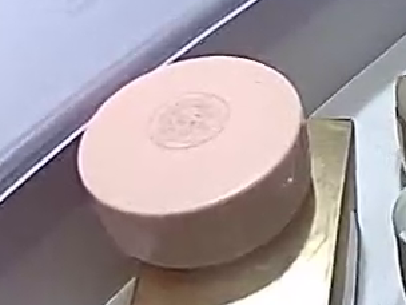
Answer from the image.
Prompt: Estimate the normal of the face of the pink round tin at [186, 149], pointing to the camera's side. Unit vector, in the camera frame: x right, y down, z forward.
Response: x=-0.18, y=-0.69, z=-0.70

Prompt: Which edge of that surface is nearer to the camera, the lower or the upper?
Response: the lower edge

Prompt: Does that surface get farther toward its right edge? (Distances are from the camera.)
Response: no

